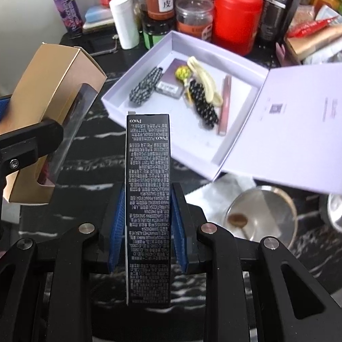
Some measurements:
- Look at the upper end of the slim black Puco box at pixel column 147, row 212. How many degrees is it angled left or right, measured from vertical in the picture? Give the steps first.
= Ends: upper column 146, row 114; lower column 148, row 307
Result: 1° left
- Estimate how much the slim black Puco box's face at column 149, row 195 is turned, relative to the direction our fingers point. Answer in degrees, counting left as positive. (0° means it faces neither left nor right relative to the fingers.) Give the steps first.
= Normal (right, down, forward): [0.06, -0.11, -0.99]
Fingers: [-0.11, -0.43, 0.90]
Result: 3
